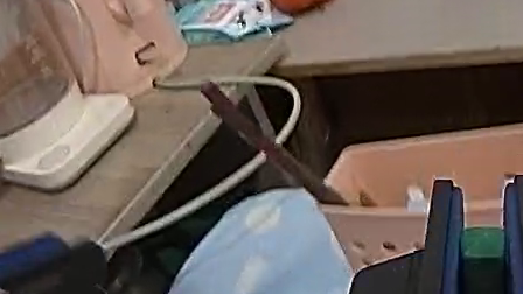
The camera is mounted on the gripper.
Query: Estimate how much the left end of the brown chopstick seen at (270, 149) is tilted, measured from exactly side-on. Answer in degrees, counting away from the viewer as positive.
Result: -34
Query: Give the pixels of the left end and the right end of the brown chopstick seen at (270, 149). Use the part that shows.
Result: (199, 87) and (342, 209)
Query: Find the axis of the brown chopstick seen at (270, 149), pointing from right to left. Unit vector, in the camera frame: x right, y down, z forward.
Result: [-0.65, -0.54, -0.54]
